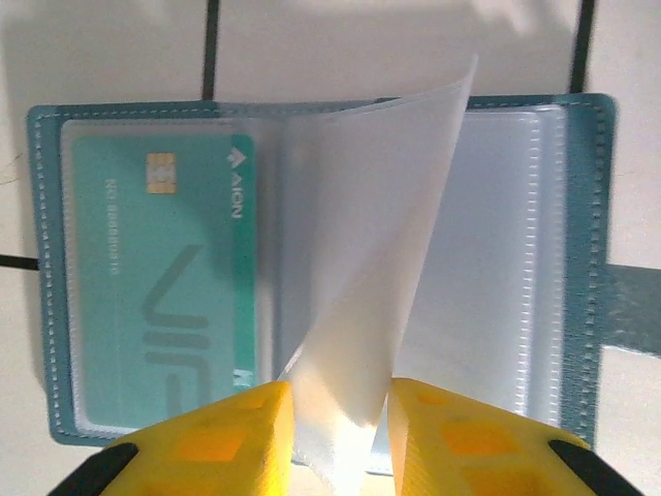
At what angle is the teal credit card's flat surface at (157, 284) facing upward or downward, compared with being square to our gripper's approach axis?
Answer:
up by 21 degrees
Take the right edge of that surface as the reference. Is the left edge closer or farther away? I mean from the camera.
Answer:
farther away
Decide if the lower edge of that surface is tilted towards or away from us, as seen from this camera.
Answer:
away
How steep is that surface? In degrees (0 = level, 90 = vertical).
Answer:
2 degrees
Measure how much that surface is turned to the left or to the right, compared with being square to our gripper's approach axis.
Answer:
left by 10 degrees
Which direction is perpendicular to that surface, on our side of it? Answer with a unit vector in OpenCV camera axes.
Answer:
x=-0.17, y=0.09, z=-0.98
